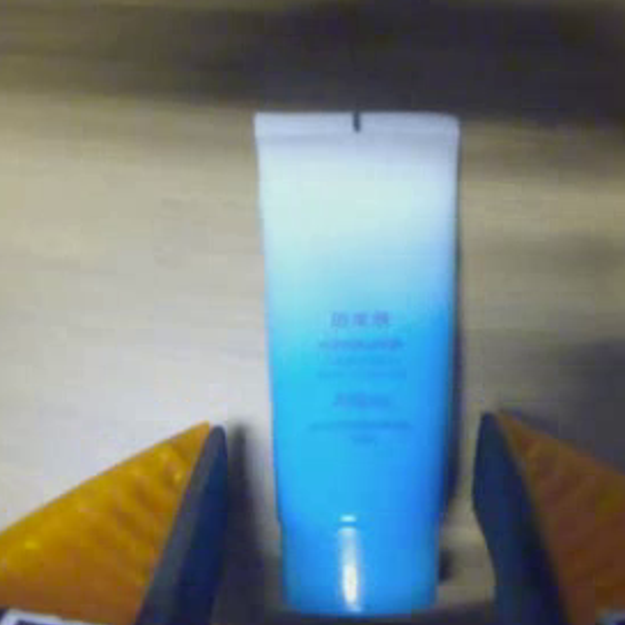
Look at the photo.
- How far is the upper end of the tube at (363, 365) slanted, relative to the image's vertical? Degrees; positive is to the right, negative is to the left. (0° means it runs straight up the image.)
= 1
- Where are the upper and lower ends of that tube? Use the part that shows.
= (365, 111) and (360, 617)
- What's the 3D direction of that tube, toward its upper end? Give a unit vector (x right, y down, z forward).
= x=0.02, y=-0.99, z=0.10
